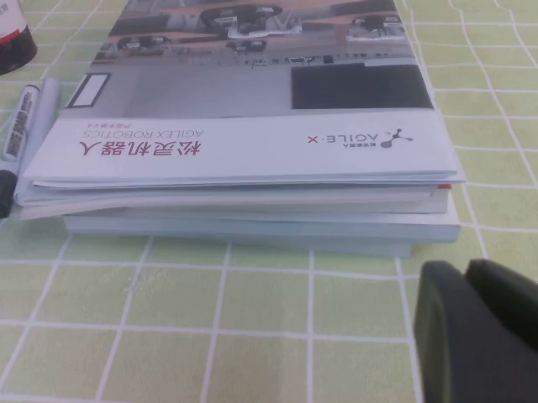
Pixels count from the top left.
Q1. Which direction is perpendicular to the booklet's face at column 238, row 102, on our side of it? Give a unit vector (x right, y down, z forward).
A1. x=-0.04, y=-0.73, z=-0.68

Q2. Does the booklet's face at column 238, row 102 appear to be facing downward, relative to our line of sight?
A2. No.

